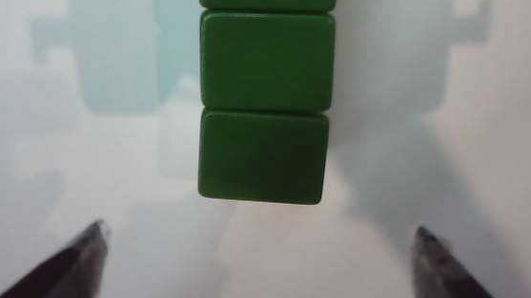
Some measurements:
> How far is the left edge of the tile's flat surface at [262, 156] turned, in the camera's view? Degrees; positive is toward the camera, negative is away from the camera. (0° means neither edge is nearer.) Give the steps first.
Normal (right, down, forward): (-0.07, 0.41, -0.91)
Result: -5
